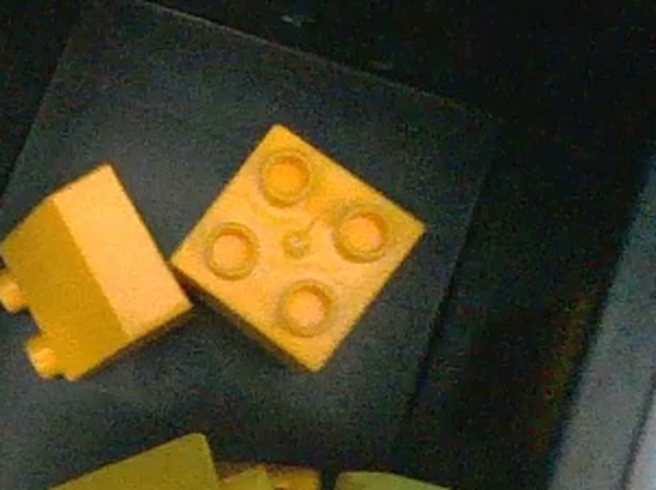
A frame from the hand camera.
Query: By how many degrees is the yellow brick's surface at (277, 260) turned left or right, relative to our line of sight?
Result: right by 4 degrees
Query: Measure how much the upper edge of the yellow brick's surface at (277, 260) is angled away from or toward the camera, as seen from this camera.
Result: away from the camera by 6 degrees
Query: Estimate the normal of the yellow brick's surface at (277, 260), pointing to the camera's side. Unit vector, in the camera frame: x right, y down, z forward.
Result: (0.12, -0.12, -0.99)
